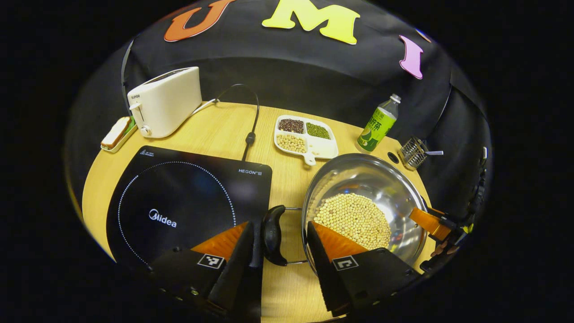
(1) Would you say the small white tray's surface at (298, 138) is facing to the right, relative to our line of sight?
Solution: Yes.
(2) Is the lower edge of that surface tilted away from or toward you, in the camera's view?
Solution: Toward me.
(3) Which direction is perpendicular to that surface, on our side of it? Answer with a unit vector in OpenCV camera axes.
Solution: (0.19, -0.64, -0.75)
